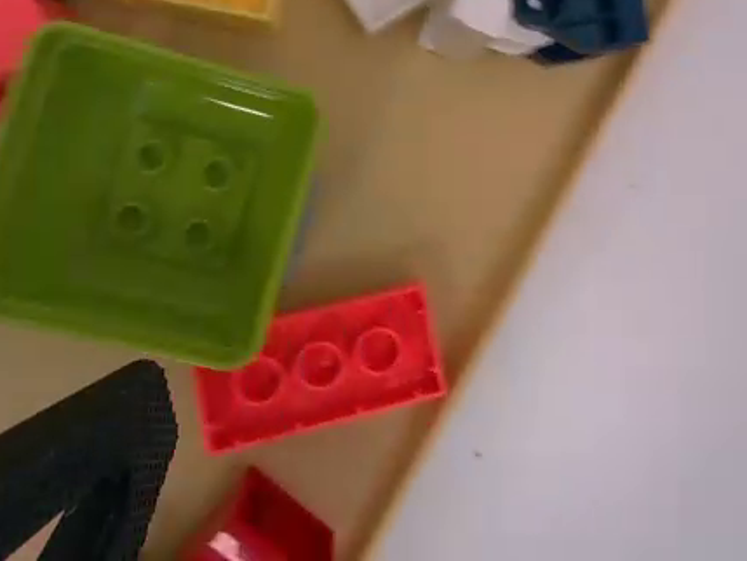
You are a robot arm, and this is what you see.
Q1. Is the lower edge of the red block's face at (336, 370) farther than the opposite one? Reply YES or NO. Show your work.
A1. Normal (right, down, forward): (0.03, 0.08, -1.00)
Result: YES

